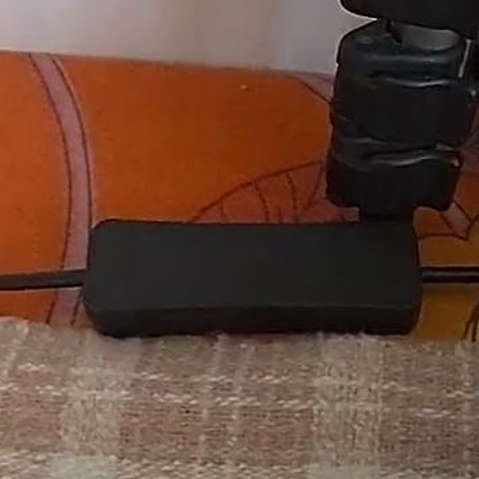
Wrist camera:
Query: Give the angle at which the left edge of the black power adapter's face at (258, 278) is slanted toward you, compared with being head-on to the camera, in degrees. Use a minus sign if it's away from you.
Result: -3
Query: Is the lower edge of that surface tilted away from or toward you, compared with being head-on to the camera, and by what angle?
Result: toward me by 32 degrees
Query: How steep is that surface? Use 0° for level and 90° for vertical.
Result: 7 degrees
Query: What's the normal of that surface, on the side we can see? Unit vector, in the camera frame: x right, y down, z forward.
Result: [-0.05, -0.57, -0.82]
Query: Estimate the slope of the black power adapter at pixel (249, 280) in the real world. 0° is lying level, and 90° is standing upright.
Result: 0 degrees
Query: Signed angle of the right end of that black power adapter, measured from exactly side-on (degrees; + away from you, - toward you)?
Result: -3
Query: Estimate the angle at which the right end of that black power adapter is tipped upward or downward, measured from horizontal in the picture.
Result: 0 degrees
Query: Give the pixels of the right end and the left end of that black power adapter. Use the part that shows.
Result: (422, 280) and (79, 279)
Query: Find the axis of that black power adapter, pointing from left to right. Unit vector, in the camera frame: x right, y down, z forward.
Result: [1.00, 0.01, -0.07]
